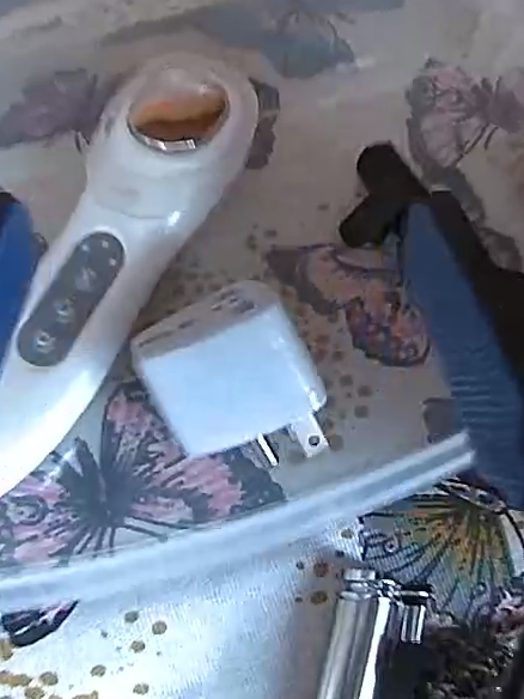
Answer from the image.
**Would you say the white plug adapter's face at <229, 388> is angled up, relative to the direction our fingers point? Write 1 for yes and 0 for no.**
1

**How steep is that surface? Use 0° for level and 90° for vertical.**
43 deg

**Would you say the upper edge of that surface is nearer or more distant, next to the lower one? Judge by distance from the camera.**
nearer

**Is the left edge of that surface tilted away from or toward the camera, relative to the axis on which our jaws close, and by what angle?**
3 deg away from the camera

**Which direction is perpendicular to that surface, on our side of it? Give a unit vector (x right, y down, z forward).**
(0.01, 0.36, -0.93)

